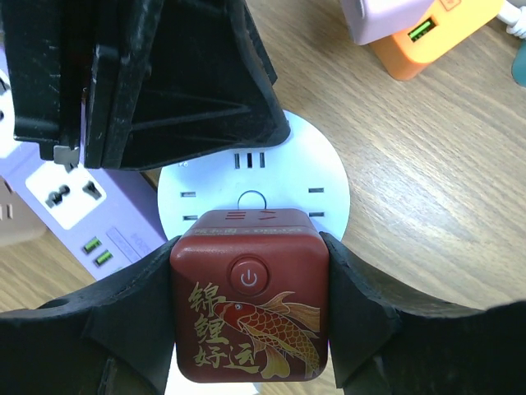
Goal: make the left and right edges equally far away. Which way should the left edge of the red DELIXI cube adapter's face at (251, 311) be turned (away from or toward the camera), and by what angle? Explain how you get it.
Normal (right, down, forward): [-0.01, 0.06, -1.00]
Result: turn it 2 degrees toward the camera

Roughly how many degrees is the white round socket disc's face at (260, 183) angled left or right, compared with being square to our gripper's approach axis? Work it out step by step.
Normal (right, down, forward): [-0.07, 0.18, -0.98]
Fingers: [0.00, -0.76, 0.65]
Result: 4 degrees left

